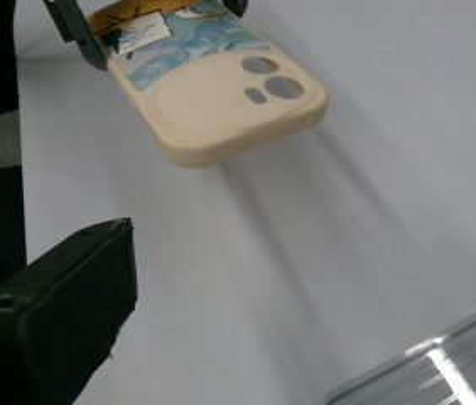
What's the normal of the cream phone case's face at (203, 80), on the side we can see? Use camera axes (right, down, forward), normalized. [-0.10, -0.62, -0.78]
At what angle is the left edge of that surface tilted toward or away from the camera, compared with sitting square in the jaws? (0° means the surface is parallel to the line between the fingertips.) Away by 2 degrees.
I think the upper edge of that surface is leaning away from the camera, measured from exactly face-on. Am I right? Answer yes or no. Yes.
